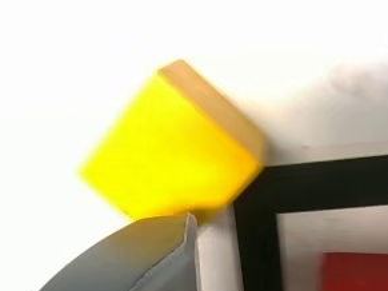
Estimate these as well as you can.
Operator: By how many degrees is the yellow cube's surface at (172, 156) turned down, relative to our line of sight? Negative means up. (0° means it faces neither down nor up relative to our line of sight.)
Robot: 11
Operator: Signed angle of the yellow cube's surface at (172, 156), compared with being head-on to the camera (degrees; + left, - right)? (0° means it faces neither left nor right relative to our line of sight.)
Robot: 13
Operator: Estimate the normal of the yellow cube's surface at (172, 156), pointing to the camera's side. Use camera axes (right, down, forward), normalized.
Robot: [-0.19, 0.17, -0.97]
